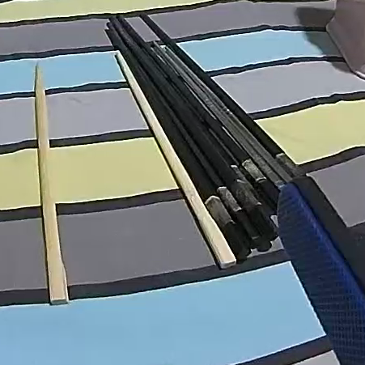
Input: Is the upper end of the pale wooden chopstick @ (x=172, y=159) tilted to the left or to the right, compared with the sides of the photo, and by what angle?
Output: left by 28 deg
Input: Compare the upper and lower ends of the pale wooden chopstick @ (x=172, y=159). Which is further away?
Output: upper
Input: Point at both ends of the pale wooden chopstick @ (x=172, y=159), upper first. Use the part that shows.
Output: (x=115, y=51) and (x=229, y=267)
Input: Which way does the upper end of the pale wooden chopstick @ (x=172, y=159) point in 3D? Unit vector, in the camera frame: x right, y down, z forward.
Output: [-0.36, -0.68, 0.64]
